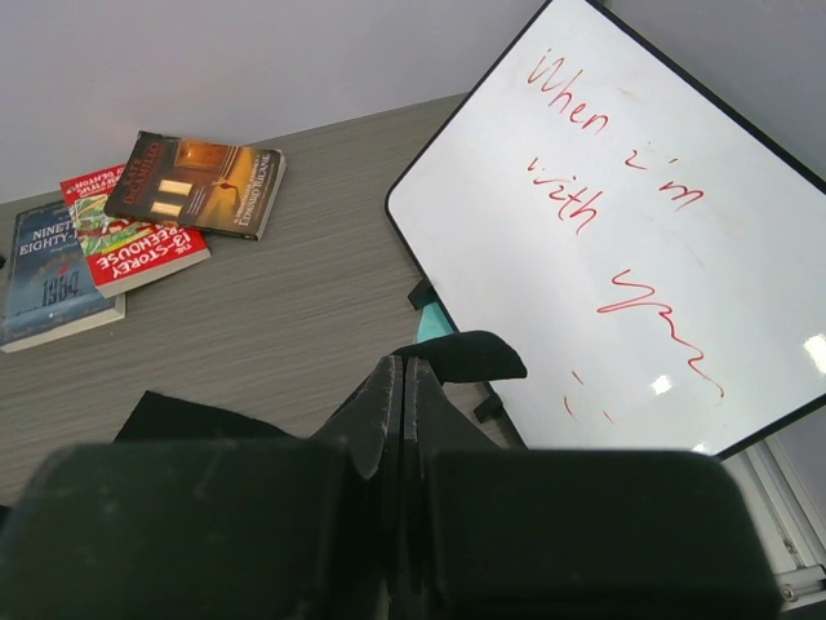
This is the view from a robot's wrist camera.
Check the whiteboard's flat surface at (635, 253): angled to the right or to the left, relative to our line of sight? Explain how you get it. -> Normal (right, down, forward): (-0.65, -0.12, -0.75)
Result: Left
